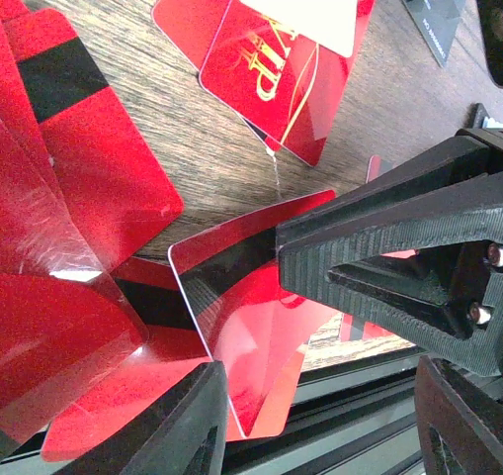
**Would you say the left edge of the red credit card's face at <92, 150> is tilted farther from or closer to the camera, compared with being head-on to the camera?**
closer to the camera

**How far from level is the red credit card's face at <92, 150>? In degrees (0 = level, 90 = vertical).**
4 degrees

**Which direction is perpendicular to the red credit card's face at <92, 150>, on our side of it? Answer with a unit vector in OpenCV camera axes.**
[0.66, 0.18, -0.73]

